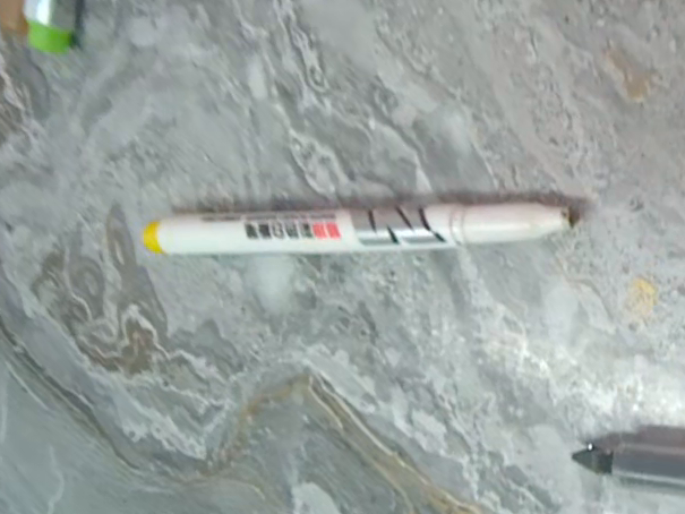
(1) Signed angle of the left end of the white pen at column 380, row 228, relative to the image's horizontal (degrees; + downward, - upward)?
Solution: 3
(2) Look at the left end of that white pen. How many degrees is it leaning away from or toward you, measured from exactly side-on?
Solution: away by 41 degrees
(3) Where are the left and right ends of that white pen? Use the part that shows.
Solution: column 143, row 239 and column 574, row 220
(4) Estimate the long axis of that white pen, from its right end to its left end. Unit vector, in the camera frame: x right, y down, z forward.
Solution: x=-0.75, y=0.03, z=0.66
